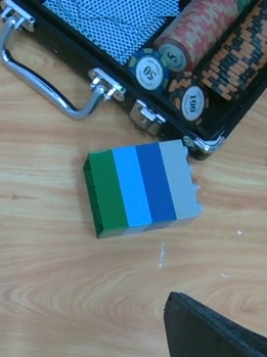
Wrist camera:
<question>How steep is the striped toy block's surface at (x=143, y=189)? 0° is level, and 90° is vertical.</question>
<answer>1 degree.</answer>
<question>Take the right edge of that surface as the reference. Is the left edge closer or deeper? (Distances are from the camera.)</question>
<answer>Closer.</answer>
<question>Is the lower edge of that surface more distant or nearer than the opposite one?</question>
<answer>Nearer.</answer>
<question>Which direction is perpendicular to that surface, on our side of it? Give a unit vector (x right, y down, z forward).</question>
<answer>[0.23, -0.32, -0.92]</answer>
